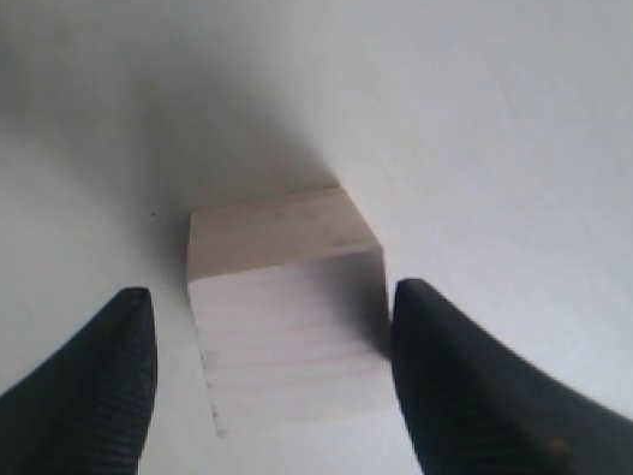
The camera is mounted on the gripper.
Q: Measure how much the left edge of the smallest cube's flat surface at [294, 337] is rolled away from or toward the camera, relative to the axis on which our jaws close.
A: 4° toward
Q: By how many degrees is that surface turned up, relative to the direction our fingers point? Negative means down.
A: 6
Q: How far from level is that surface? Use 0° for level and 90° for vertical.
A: 3°
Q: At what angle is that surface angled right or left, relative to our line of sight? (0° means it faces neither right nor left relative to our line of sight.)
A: 9° right
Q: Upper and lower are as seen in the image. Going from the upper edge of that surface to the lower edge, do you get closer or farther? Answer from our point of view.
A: Farther
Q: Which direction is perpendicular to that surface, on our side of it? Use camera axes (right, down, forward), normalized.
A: [0.17, 0.36, -0.92]
